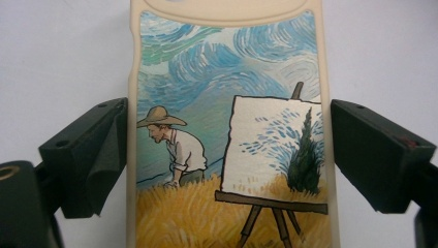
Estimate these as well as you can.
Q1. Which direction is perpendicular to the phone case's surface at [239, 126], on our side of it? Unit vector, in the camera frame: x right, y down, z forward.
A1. (0.06, -0.14, -0.99)

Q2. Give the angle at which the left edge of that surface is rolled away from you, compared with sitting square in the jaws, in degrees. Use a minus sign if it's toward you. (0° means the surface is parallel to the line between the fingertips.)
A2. -3

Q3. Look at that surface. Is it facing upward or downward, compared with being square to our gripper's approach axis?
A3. Upward

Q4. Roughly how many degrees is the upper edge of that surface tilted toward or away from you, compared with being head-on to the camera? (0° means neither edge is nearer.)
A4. Away from me by 7 degrees

